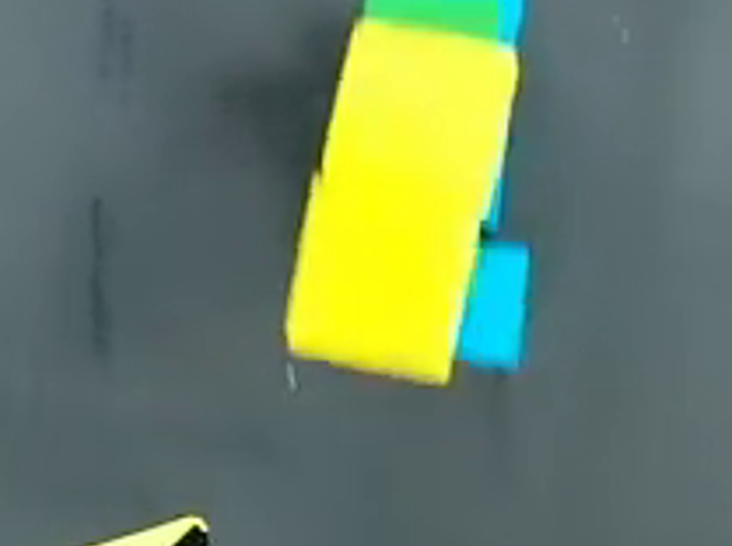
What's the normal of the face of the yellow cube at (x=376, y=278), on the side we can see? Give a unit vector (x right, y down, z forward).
[-0.12, 0.09, -0.99]

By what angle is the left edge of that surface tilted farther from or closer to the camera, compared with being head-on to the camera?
6 degrees farther.

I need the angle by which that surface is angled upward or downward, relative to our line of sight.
5 degrees down.

